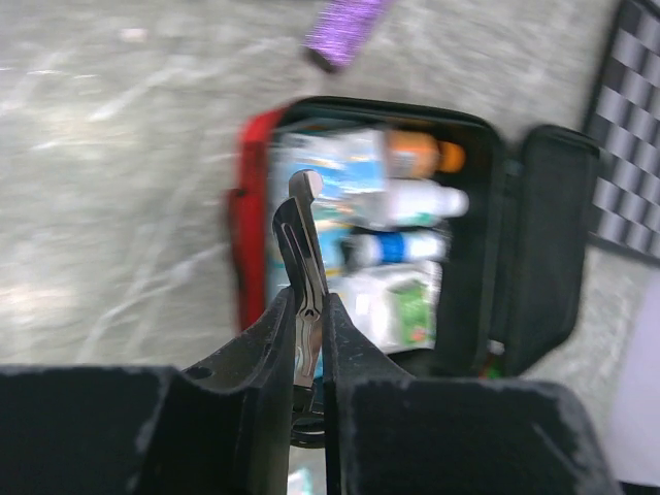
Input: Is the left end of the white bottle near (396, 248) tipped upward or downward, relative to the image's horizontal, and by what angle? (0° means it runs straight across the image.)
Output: 4° down
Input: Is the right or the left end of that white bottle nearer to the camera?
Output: Left
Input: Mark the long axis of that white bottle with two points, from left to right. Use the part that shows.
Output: (348, 251) and (447, 244)
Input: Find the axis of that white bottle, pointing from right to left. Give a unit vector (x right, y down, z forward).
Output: (-0.93, 0.06, -0.36)
